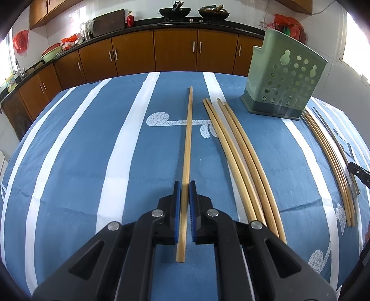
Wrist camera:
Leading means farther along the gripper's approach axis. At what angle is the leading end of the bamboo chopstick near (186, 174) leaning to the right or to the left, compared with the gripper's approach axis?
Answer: Right by 4°
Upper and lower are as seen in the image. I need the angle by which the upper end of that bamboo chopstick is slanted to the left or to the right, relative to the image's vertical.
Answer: Right by 3°
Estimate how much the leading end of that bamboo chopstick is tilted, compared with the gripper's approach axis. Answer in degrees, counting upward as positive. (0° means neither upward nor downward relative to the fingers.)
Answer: 36
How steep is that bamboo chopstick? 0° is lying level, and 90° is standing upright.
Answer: 0°
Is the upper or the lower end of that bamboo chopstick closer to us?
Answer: Lower
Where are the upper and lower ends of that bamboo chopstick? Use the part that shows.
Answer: (191, 86) and (180, 262)
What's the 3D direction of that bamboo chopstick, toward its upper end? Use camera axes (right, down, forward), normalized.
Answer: x=0.06, y=-0.78, z=0.63
